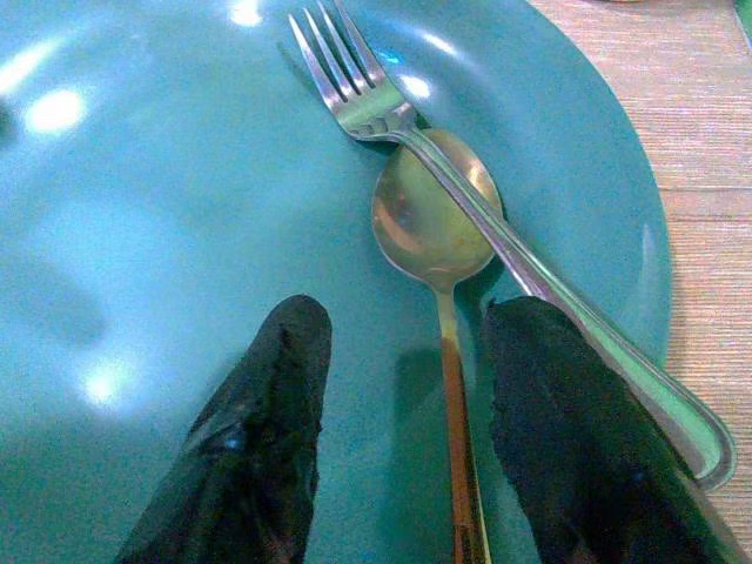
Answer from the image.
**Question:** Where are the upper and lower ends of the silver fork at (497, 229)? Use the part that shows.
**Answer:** (288, 16) and (736, 474)

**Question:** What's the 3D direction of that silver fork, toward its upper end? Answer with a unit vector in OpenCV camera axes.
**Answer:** x=-0.54, y=-0.72, z=0.44

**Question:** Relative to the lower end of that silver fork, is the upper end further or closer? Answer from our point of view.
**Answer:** Further.

